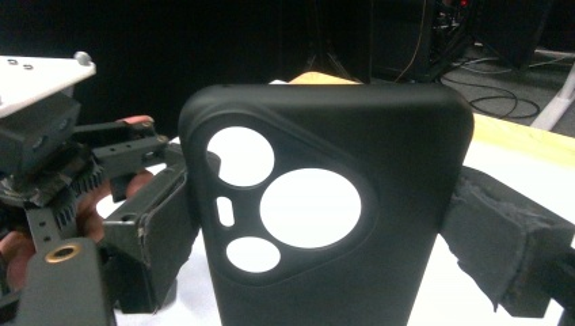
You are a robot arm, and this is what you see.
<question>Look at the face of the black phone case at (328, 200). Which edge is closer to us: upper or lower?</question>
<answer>Upper.</answer>
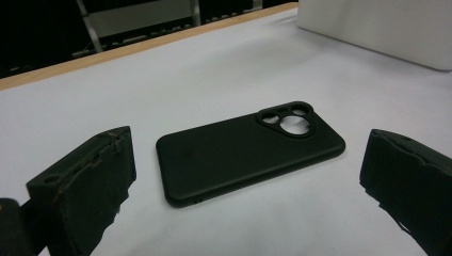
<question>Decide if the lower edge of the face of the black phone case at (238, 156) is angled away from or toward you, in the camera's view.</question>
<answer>Toward.</answer>
